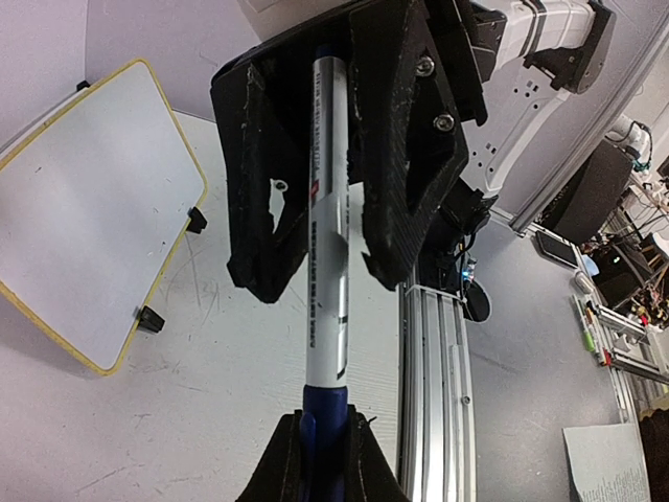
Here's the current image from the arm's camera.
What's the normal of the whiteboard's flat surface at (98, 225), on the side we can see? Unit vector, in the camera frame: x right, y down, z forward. x=0.97, y=-0.06, z=-0.23
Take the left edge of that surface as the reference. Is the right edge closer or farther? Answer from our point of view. farther
